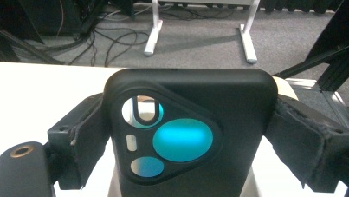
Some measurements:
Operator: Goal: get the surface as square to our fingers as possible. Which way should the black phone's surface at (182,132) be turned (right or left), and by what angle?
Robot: Turn it 2 degrees left
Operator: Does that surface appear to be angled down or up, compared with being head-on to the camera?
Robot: Down
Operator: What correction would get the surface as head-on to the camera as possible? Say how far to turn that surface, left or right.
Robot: Turn it 7 degrees left
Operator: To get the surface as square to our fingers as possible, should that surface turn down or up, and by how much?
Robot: Turn it 4 degrees up
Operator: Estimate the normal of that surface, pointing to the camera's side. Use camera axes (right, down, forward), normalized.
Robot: (0.06, 0.41, -0.91)
